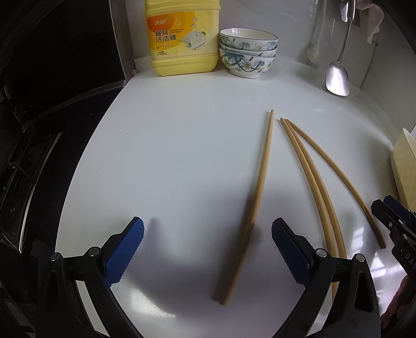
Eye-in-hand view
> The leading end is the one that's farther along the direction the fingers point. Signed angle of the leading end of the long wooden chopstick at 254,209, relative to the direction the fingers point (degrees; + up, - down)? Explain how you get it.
Ends: upper 272,109; lower 222,304
Axis, lower to upper (right, down, forward): (0.35, -0.77, 0.53)
Fingers: (-0.01, -0.24, 0.97)
Result: 42
